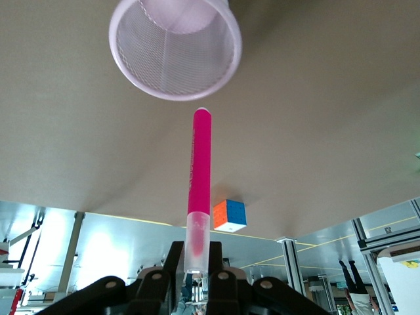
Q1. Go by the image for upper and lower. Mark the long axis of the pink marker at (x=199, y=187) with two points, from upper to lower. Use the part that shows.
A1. (x=201, y=107) and (x=196, y=272)

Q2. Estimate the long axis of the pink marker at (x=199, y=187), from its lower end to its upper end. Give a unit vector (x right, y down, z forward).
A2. [0.01, -0.88, 0.48]

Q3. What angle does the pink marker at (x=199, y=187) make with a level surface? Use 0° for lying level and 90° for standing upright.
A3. 85°

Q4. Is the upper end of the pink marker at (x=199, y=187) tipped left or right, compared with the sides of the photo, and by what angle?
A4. right by 2°

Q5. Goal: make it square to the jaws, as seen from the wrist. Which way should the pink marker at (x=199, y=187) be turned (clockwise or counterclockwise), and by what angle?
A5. turn it counterclockwise by 1°

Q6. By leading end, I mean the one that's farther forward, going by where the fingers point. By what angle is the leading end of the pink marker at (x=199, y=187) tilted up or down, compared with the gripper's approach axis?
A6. up by 57°

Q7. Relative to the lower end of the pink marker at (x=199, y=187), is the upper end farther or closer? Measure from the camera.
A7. farther

